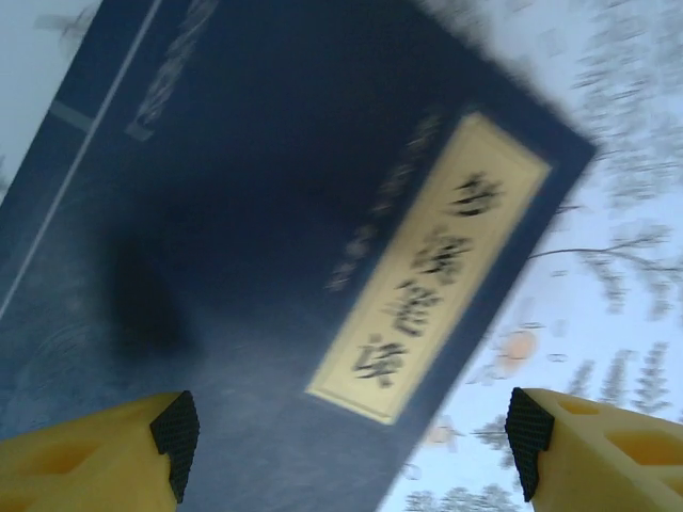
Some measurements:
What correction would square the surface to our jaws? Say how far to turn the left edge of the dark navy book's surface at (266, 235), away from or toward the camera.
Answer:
Turn it away from the camera by 14 deg.
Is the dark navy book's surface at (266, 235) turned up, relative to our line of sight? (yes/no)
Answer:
No.
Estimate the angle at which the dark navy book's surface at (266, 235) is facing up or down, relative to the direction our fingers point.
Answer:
Up by 11 deg.
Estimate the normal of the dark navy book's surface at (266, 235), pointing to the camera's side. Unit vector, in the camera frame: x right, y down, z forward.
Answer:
(0.22, 0.24, -0.95)
